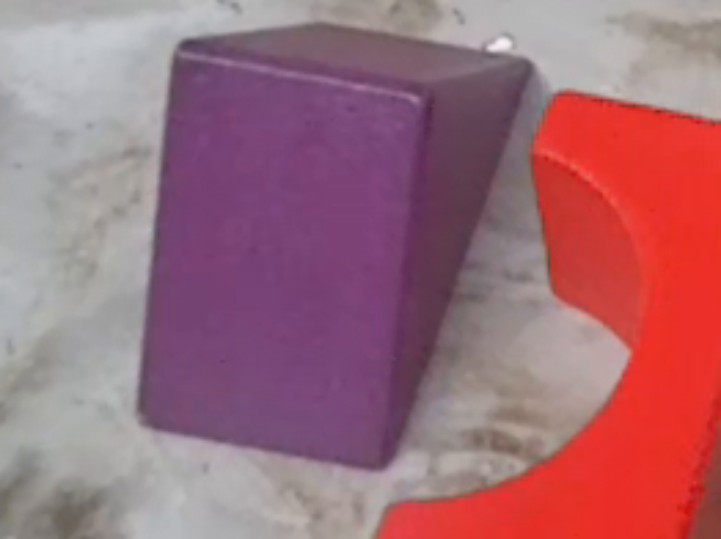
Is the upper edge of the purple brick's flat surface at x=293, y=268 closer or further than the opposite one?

closer

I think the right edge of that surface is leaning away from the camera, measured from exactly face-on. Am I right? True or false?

false

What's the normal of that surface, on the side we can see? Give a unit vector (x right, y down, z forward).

x=-0.36, y=0.16, z=-0.92

